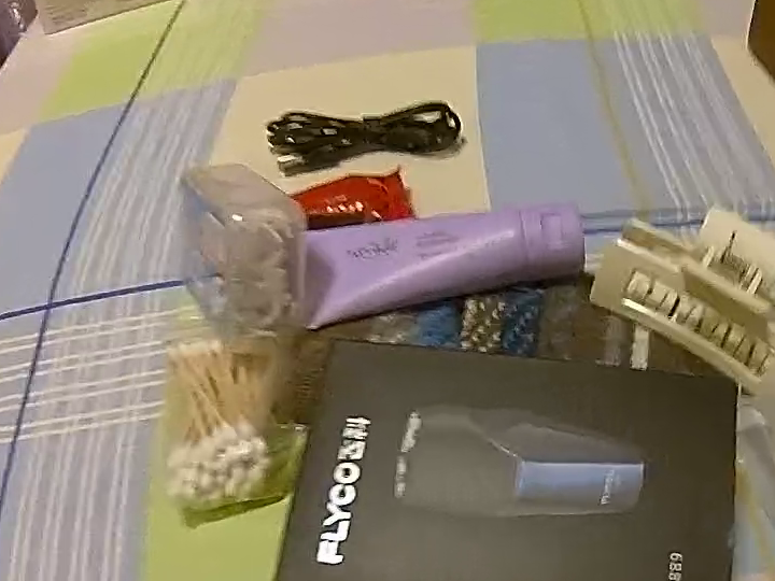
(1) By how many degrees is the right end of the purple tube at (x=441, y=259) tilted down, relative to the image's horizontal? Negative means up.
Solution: -10
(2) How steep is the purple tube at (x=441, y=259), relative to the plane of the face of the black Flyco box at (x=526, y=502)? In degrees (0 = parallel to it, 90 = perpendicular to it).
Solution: 2°
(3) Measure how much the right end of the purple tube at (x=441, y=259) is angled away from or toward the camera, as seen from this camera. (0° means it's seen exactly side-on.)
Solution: 6° toward the camera
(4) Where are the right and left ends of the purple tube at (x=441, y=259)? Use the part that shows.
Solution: (x=584, y=237) and (x=299, y=287)
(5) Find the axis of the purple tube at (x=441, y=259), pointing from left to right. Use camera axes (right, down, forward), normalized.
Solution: (0.97, -0.17, -0.16)
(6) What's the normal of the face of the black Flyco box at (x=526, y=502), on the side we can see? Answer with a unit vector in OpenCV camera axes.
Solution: (-0.19, -0.52, -0.83)
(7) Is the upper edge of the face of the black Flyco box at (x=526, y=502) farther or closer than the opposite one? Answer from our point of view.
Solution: Farther
